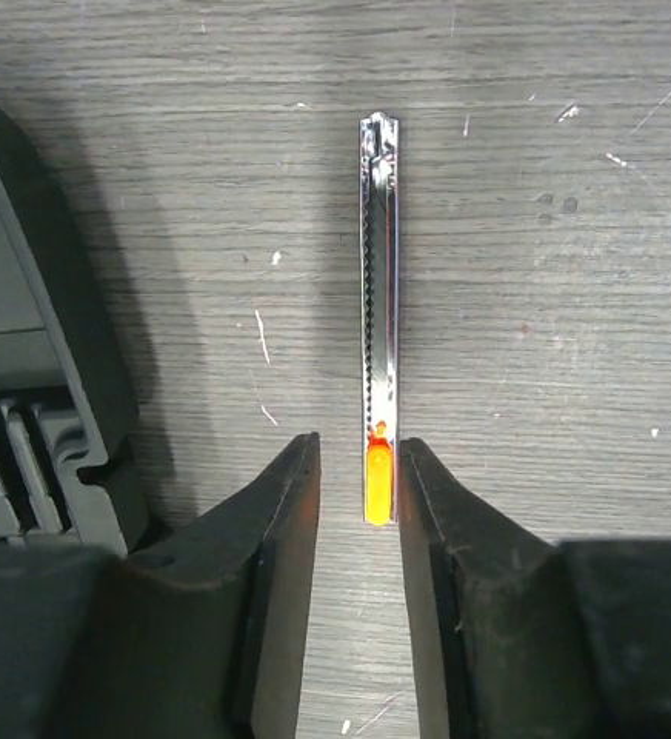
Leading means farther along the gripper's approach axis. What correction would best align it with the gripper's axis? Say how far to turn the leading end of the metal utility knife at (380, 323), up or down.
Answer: Turn it 59° down.
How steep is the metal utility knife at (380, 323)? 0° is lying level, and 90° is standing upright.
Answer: 3°.
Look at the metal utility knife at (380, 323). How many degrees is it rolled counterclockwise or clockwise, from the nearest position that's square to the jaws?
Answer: 1° counterclockwise.
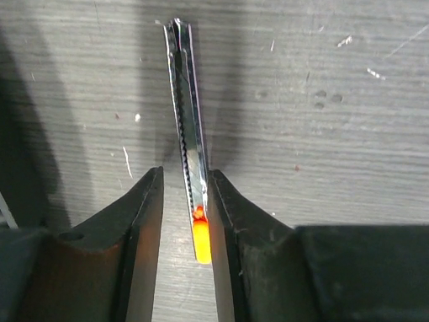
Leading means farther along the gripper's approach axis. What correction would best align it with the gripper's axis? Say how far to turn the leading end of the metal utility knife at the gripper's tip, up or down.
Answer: Turn it 68° down.
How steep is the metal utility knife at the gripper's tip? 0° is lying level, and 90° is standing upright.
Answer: 2°.
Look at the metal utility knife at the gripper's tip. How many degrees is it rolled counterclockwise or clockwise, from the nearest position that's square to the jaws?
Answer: 6° counterclockwise.
